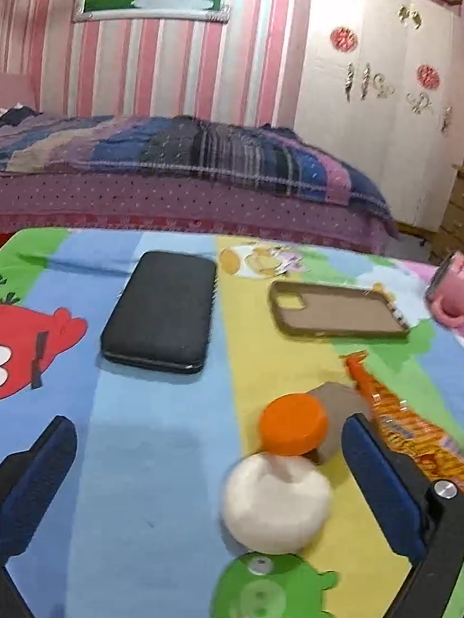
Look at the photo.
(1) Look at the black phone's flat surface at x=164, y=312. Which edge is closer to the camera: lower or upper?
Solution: The lower edge
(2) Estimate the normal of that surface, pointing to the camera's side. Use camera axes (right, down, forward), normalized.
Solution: [0.18, -0.78, -0.59]
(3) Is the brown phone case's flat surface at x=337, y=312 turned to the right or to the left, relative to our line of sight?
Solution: To the right
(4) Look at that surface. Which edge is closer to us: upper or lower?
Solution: The lower edge
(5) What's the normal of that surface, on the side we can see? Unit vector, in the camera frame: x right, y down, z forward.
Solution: [0.15, -0.82, -0.56]
